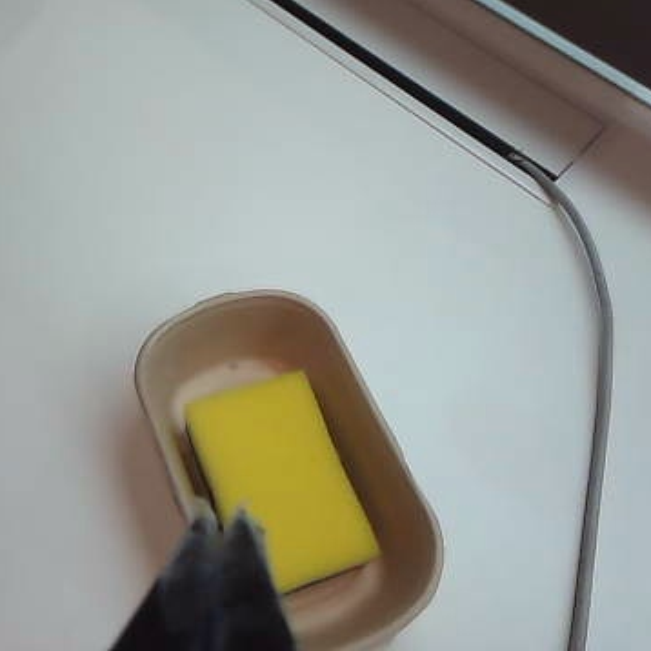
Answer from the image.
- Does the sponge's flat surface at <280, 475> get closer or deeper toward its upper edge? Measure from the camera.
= deeper
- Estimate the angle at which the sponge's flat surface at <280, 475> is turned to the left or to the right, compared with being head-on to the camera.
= 6 degrees right
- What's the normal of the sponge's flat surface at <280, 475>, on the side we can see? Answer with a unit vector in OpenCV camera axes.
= x=0.14, y=-0.51, z=-0.85
